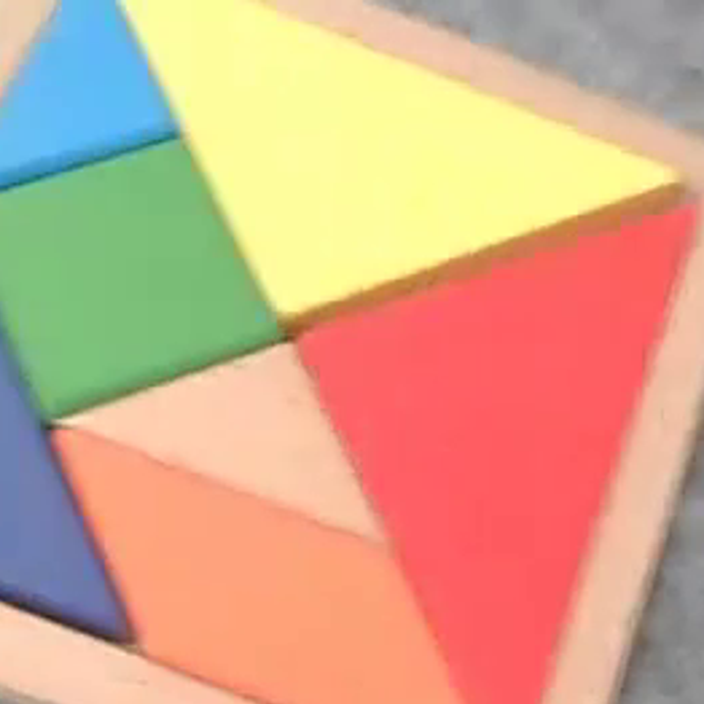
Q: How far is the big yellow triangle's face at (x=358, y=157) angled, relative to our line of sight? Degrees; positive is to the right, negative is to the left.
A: 8
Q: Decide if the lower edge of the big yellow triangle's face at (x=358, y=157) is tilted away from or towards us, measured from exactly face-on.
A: Towards us.
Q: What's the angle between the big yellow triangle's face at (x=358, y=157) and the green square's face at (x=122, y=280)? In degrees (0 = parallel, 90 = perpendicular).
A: 1 degree.
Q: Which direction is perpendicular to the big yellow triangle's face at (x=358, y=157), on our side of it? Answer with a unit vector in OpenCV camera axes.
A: [0.11, -0.50, -0.86]
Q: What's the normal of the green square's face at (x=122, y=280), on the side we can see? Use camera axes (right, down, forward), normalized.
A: [0.10, -0.51, -0.86]
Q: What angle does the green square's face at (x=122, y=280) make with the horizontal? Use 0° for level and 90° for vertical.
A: 3 degrees.
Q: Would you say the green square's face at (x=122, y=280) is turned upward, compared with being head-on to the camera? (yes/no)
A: Yes.
